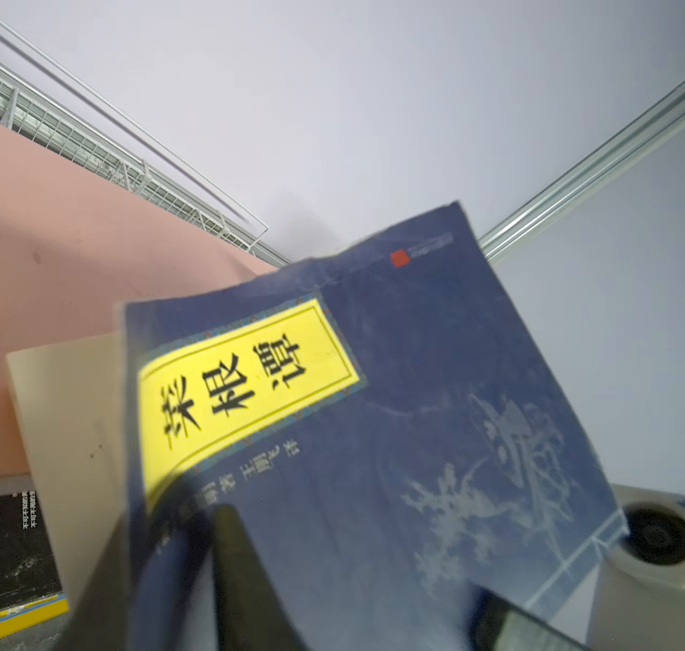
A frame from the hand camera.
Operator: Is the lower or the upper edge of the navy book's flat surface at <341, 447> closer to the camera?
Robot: lower
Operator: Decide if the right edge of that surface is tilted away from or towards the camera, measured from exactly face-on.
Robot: away
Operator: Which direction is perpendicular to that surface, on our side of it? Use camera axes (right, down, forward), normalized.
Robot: x=0.64, y=-0.39, z=-0.66
